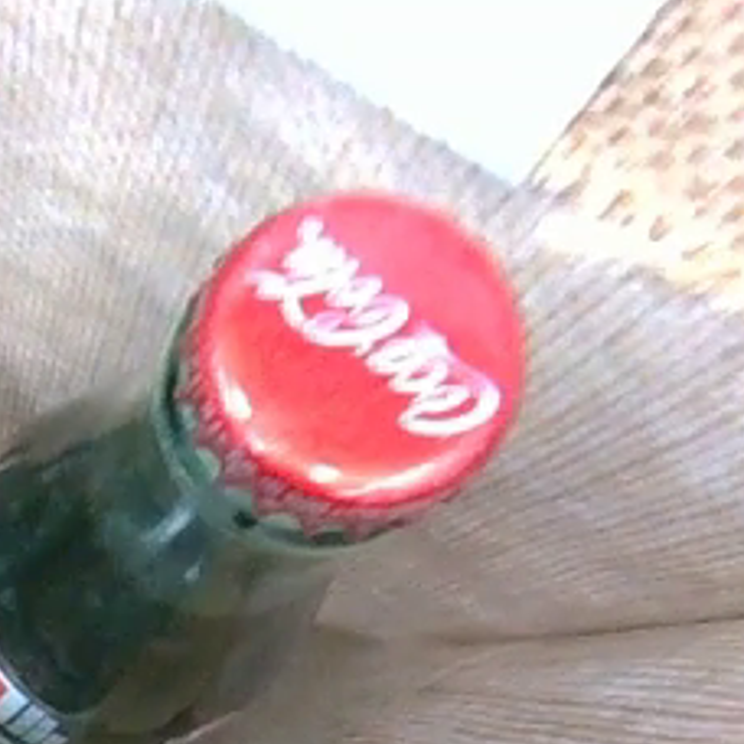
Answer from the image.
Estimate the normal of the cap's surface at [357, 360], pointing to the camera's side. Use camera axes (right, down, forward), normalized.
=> (0.21, -0.21, -0.95)
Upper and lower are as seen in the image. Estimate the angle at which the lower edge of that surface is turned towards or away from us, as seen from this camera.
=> 13° towards us
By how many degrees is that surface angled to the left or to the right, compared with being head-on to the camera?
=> 12° to the right
